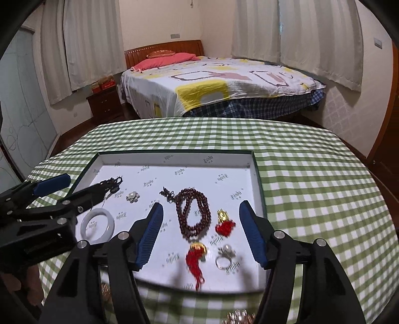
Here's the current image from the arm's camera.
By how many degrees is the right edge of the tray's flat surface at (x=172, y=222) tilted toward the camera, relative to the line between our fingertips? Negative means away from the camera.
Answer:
5
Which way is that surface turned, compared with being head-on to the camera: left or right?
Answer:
left
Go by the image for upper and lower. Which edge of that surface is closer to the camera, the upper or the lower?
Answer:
lower
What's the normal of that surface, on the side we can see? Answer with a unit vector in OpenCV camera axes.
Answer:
(-0.09, -0.75, -0.66)
